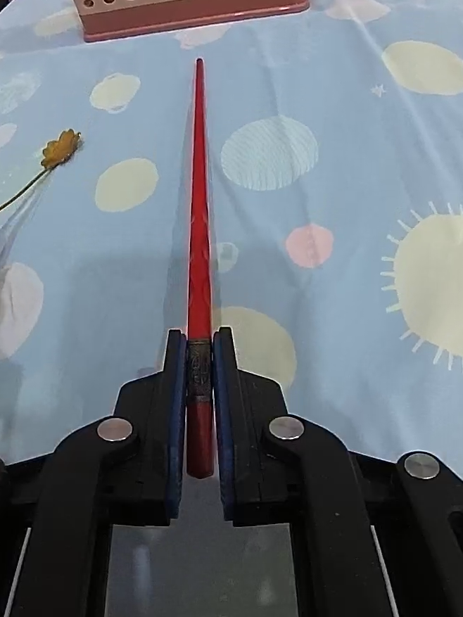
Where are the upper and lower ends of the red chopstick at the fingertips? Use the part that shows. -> (198, 58) and (202, 478)
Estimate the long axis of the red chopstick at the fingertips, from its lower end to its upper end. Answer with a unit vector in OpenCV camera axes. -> x=-0.05, y=-0.80, z=0.60
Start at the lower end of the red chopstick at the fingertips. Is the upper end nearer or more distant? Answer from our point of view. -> More distant
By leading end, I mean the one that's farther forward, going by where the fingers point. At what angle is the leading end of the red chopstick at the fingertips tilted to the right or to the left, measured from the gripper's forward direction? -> 1° to the left
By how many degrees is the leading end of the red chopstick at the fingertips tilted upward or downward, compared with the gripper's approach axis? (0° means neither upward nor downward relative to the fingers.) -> 29° upward
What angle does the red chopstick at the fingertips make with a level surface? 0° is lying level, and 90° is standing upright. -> 9°
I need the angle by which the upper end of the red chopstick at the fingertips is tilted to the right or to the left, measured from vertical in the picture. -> 0°
